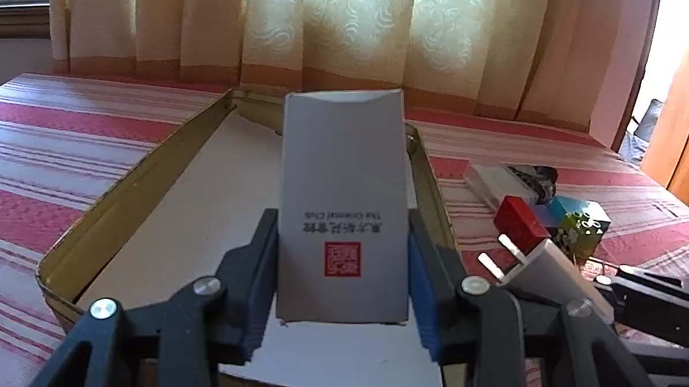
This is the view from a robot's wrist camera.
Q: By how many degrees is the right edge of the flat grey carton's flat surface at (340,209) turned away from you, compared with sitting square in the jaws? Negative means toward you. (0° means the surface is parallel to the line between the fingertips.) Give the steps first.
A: Normal (right, down, forward): (-0.08, -0.16, -0.98)
Line between the fingertips: (1.00, 0.00, 0.02)
Result: -6
